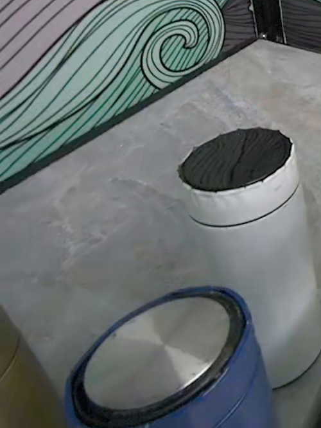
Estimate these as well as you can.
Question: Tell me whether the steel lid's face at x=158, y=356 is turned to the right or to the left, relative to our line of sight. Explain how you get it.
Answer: Normal (right, down, forward): (-0.18, -0.69, -0.70)
Result: To the left.

